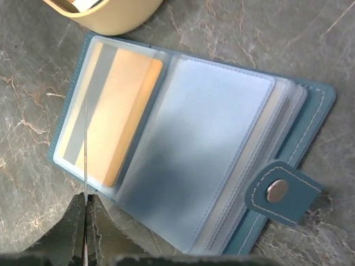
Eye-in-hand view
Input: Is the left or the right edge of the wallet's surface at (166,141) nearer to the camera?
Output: The right edge.
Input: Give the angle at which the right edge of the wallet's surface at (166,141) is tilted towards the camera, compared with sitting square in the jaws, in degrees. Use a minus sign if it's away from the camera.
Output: 41
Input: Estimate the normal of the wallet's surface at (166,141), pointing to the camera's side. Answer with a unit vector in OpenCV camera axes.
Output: [-0.43, -0.13, -0.89]
